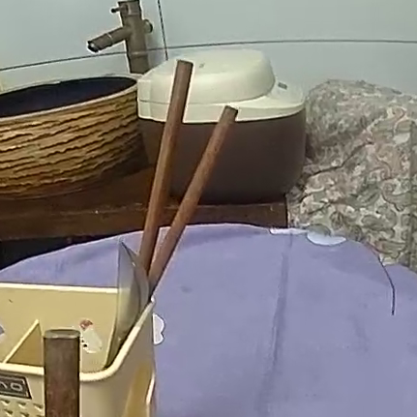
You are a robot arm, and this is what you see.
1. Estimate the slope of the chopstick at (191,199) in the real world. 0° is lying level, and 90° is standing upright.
57 degrees
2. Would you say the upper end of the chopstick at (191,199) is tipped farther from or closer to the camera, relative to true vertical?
farther
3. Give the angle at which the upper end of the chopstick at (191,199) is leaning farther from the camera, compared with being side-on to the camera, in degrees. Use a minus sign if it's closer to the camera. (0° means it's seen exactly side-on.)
-6
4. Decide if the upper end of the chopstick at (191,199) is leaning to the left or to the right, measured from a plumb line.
right
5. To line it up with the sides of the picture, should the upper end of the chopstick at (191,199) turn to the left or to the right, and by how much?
turn it 25 degrees left
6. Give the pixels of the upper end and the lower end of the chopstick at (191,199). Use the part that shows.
(233,107) and (147,291)
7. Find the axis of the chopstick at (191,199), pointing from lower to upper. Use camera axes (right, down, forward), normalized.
x=0.43, y=-0.90, z=-0.11
